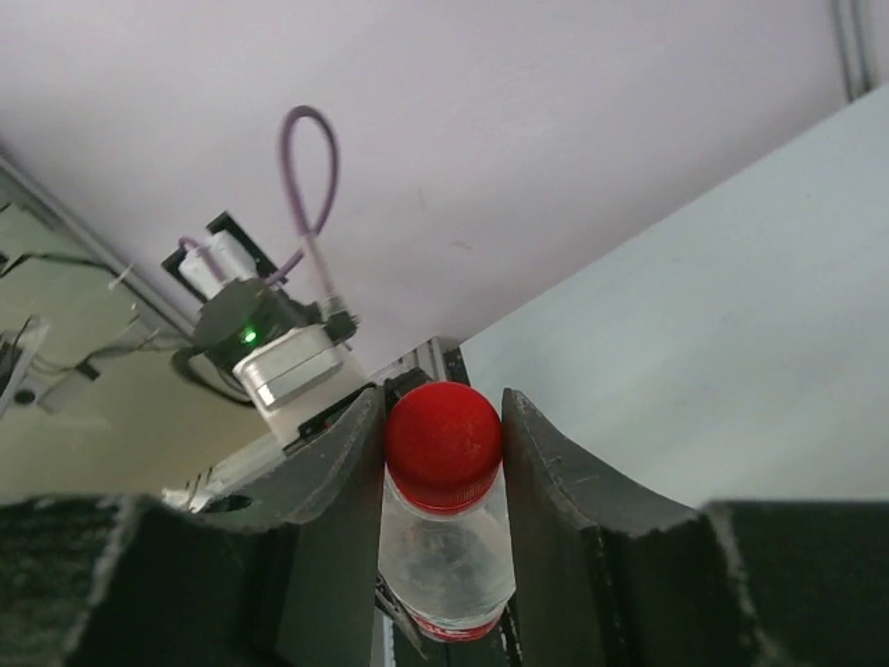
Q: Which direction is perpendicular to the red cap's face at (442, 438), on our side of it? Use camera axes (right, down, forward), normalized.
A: (0.01, -0.44, -0.90)
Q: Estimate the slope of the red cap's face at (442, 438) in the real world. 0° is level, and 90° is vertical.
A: 42 degrees
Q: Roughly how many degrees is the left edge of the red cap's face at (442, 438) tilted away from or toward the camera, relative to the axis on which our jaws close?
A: 2 degrees toward
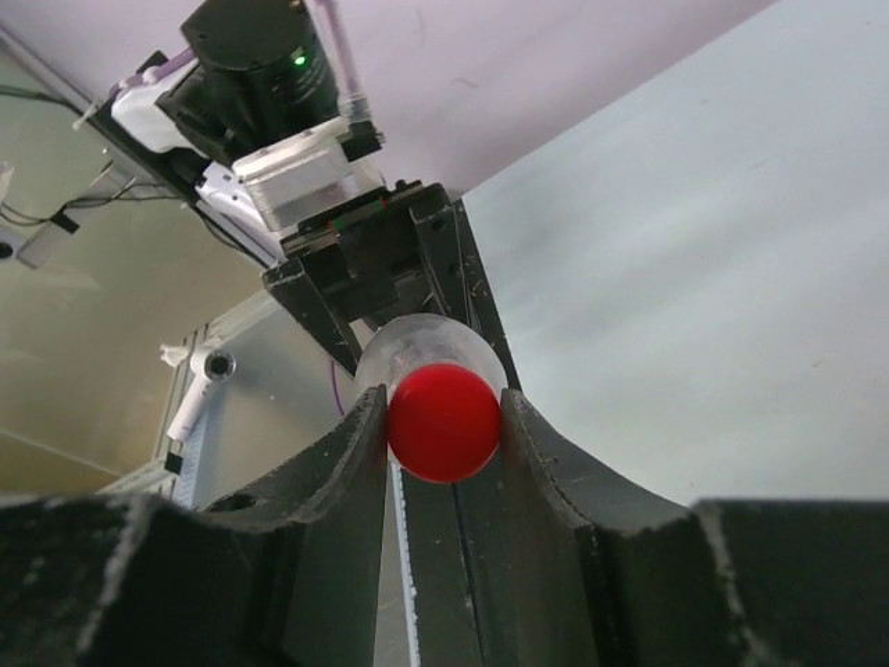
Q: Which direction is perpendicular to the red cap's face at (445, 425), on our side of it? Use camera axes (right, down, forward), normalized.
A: (0.08, 0.09, -0.99)
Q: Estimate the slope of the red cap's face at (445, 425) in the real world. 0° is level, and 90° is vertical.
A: 56 degrees
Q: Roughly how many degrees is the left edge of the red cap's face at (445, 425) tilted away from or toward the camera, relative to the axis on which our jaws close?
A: 6 degrees toward
